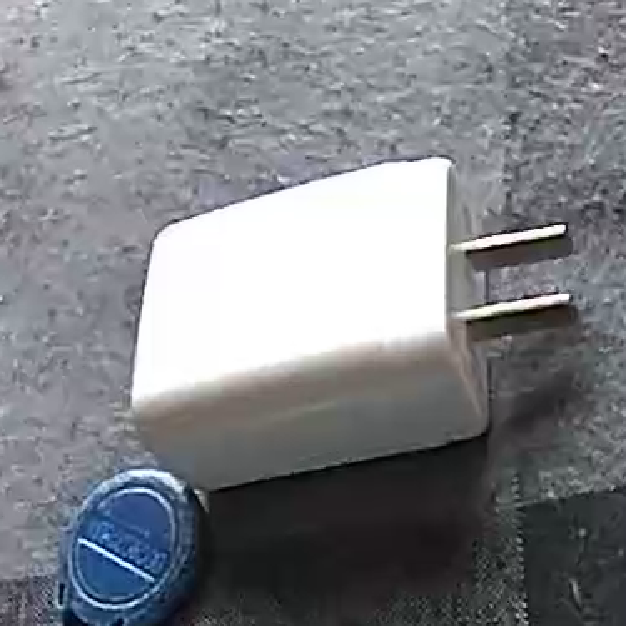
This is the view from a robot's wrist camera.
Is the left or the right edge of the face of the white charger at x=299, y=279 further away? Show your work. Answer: Normal (right, down, forward): [-0.39, -0.52, -0.76]
Result: The left edge
